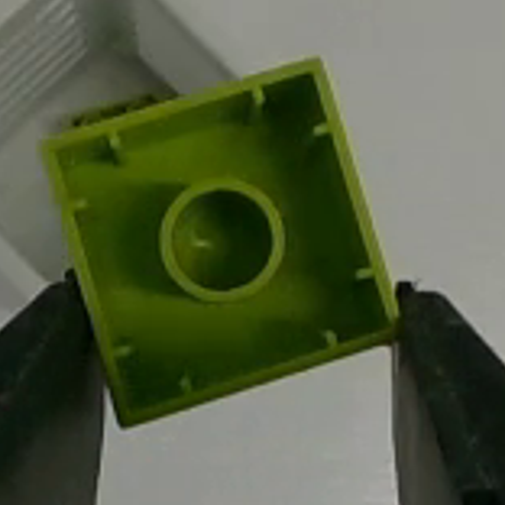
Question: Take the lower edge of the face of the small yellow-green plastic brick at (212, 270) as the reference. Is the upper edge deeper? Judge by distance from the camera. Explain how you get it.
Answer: Normal (right, down, forward): (0.03, -0.20, -0.98)
Result: yes

